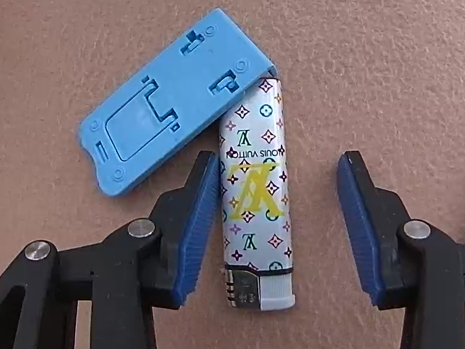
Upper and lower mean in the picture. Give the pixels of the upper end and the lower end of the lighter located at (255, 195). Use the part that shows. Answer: (253, 78) and (260, 311)
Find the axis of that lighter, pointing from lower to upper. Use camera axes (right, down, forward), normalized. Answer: [-0.01, -1.00, 0.06]
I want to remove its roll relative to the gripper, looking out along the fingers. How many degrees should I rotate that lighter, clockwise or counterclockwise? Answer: turn it clockwise by 2 deg
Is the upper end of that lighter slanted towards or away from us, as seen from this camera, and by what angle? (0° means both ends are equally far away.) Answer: 0 deg
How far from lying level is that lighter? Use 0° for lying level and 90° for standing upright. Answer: 0 deg
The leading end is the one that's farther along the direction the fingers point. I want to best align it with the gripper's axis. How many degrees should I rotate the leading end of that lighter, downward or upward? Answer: turn it downward by 55 deg
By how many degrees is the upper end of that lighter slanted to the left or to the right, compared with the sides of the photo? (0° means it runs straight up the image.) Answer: to the left by 2 deg
